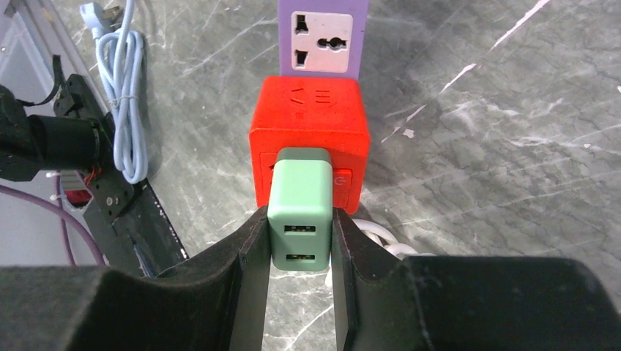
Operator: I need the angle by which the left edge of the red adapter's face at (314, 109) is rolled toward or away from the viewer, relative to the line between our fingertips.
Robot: 3 deg toward the viewer
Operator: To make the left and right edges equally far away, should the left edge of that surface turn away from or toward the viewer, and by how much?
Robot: turn it 4 deg away from the viewer
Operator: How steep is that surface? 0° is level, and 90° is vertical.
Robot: 53 deg
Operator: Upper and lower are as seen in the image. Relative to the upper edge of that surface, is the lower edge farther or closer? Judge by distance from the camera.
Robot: closer
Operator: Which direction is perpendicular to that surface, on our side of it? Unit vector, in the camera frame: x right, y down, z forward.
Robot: [0.03, -0.71, -0.70]
